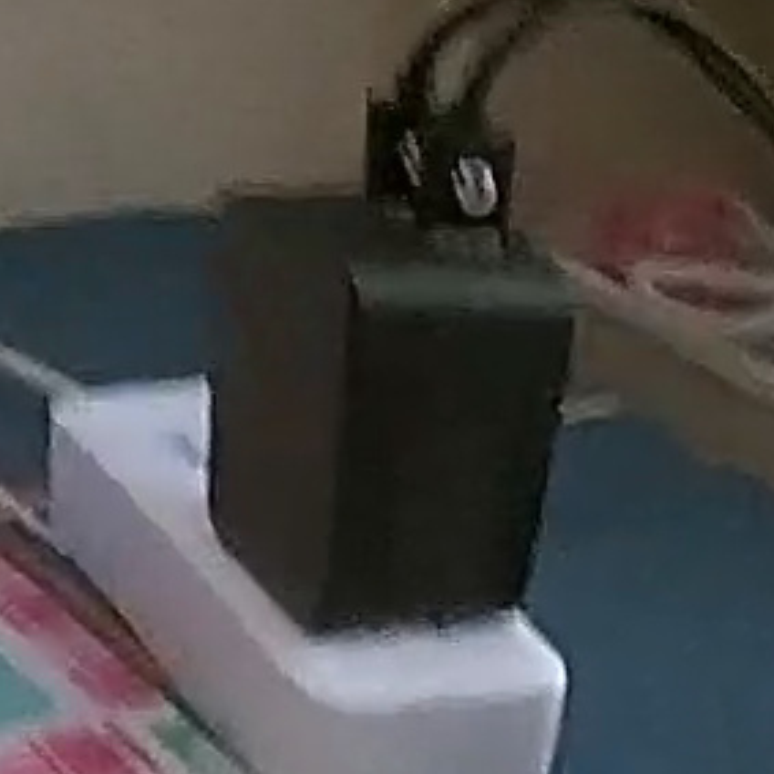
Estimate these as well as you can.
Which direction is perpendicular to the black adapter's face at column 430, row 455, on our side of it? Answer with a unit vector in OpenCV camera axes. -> [0.36, 0.44, -0.82]
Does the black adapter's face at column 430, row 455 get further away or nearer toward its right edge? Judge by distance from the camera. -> further away
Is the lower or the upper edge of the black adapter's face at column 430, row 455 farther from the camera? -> lower
